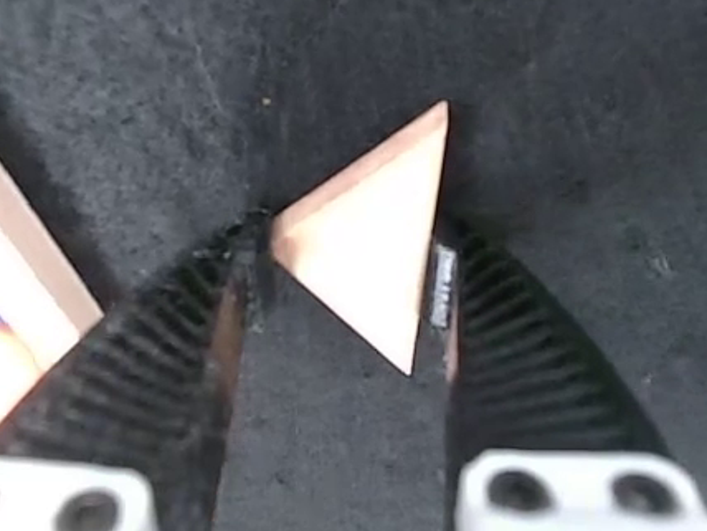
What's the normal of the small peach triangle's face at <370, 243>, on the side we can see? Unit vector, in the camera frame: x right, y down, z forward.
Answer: [0.00, 0.66, -0.75]
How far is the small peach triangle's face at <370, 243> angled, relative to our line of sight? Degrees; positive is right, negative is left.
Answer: 2
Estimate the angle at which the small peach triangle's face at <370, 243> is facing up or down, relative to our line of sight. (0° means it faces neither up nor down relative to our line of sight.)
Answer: down by 40 deg
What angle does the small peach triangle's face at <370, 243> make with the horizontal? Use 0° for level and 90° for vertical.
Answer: 2 deg
